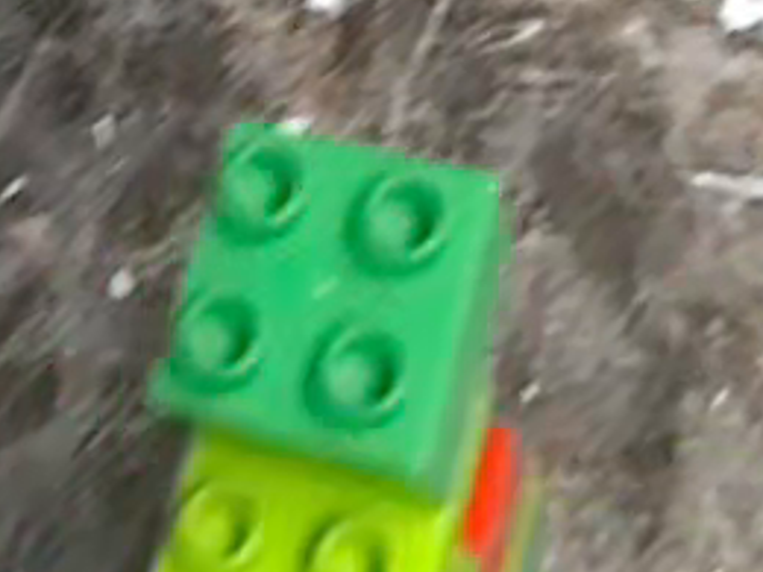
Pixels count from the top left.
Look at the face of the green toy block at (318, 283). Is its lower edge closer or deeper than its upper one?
Closer.
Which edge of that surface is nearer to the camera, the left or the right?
The right edge.
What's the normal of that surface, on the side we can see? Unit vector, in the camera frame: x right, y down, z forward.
(-0.20, -0.23, -0.95)
